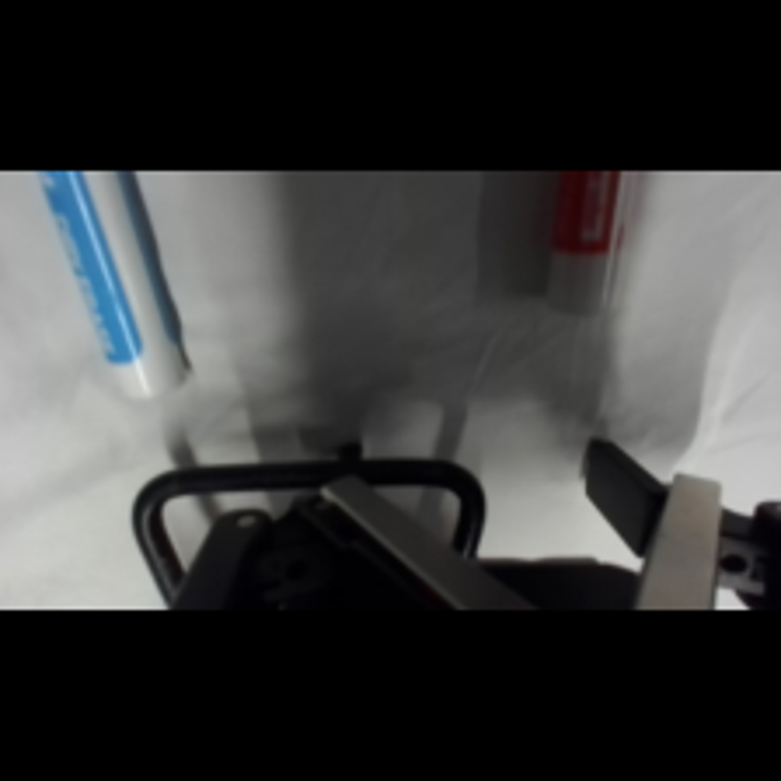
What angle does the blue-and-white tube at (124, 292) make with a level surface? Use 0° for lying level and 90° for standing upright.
4 deg
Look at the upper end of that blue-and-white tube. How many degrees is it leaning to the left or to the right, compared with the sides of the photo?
19 deg to the left
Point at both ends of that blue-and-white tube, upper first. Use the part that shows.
(82, 170) and (159, 394)
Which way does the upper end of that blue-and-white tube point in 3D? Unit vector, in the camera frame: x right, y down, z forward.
(-0.09, -0.91, -0.40)
